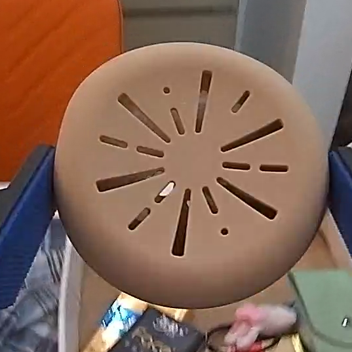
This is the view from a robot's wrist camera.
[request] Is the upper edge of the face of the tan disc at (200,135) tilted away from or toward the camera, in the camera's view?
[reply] away from the camera
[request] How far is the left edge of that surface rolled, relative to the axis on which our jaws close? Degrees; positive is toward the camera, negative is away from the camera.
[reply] 3
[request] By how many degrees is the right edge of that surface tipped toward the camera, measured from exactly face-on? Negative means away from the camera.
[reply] -6
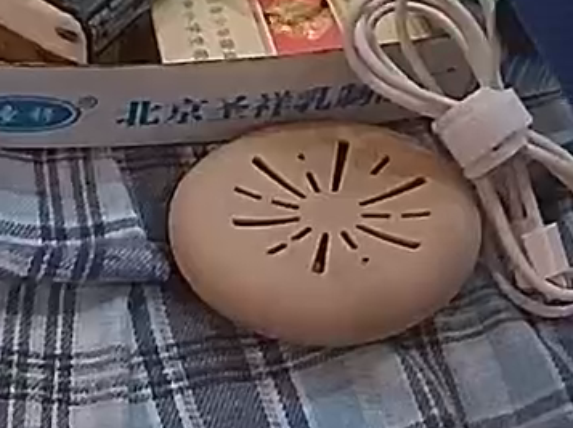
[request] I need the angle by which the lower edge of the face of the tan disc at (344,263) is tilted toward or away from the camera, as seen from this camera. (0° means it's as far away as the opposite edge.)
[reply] toward the camera by 42 deg
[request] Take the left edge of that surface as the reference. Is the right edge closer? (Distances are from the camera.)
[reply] no
